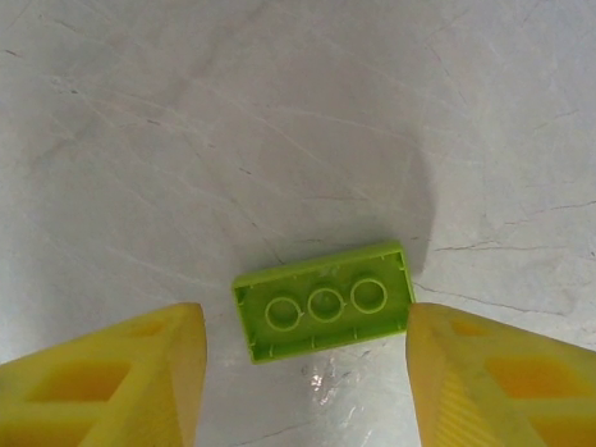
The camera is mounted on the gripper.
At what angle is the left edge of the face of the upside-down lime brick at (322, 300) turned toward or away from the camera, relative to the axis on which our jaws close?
3° away
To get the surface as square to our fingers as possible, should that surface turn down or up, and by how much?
Turn it 22° down
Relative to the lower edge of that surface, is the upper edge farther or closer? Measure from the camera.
Closer
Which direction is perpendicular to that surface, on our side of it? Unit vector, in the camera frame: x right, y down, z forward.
[-0.06, 0.23, -0.97]
